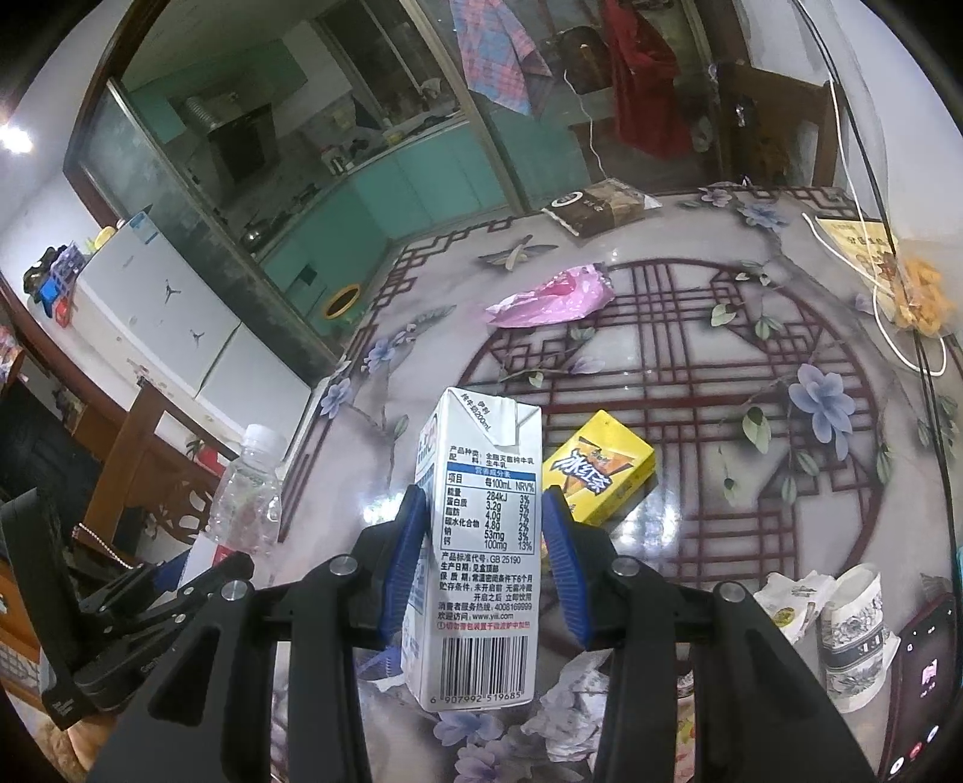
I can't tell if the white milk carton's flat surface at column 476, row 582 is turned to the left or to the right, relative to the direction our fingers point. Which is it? right
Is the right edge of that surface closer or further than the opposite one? further
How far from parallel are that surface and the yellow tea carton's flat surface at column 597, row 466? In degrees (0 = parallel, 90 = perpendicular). 45 degrees
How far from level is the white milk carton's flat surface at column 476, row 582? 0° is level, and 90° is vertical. 44 degrees
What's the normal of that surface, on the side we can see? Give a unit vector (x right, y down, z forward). [0.31, -0.41, -0.86]
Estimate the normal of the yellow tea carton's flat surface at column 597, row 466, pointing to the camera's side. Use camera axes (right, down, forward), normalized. [-0.42, -0.58, -0.70]
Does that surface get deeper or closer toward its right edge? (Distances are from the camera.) closer
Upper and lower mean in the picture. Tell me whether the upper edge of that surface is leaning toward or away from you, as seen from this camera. away
